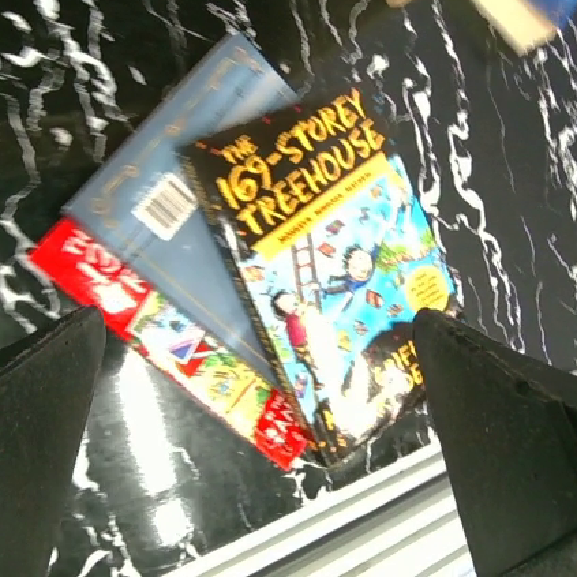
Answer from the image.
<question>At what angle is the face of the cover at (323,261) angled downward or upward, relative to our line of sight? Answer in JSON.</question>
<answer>{"direction": "up", "degrees": 3}</answer>
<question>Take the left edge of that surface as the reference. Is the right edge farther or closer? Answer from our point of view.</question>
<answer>Farther.</answer>
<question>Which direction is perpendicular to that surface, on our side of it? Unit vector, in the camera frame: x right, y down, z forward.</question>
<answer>[0.45, 0.00, -0.89]</answer>
